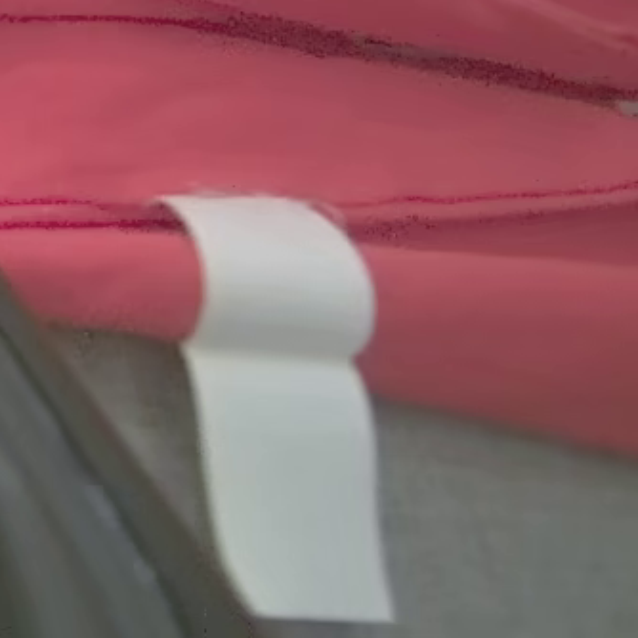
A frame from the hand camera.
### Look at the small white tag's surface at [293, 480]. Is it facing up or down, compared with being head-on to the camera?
Up

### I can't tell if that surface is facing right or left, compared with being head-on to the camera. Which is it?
Right

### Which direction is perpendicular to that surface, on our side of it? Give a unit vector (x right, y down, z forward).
x=0.56, y=-0.25, z=-0.79

